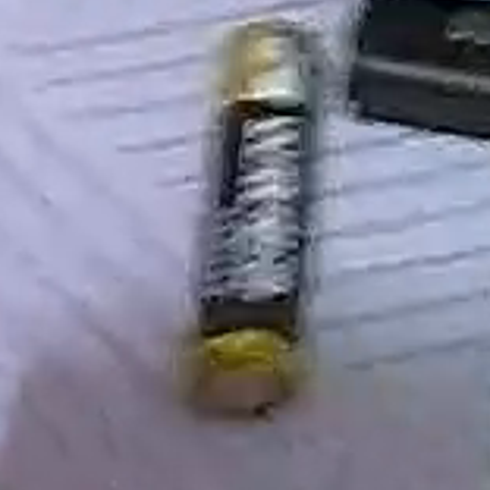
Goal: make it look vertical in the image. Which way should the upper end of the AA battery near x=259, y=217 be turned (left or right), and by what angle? turn it left by 6 degrees
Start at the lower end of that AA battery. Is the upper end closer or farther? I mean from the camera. farther
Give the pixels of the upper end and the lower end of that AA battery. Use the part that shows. x=279, y=17 and x=238, y=418
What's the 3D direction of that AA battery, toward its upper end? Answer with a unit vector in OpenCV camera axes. [0.08, -0.80, 0.60]
